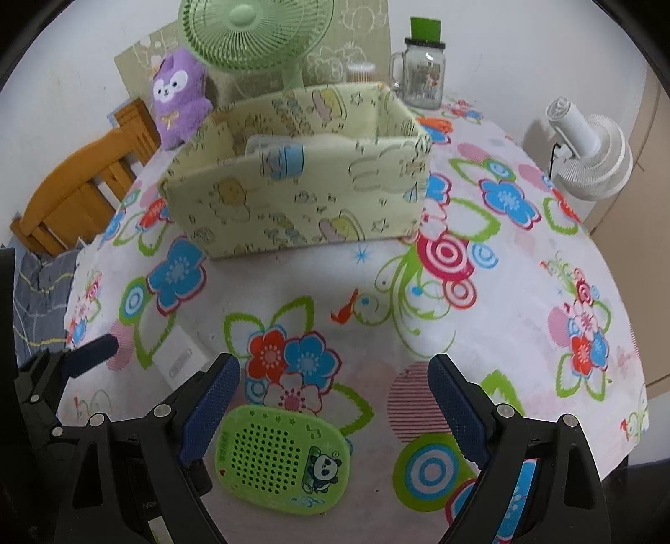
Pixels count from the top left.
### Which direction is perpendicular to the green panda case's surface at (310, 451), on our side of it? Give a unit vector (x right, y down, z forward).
(-0.11, -0.54, -0.83)

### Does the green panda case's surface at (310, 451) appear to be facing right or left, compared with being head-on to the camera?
left

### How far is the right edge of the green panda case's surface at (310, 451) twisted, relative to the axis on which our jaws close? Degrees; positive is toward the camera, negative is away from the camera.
7

